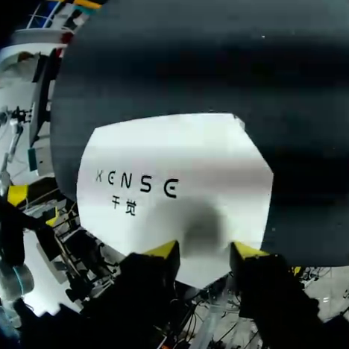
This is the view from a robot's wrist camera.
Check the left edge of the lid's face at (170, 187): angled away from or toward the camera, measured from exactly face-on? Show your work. Normal (right, down, forward): [-0.49, -0.09, -0.87]
Result: Away from the camera.
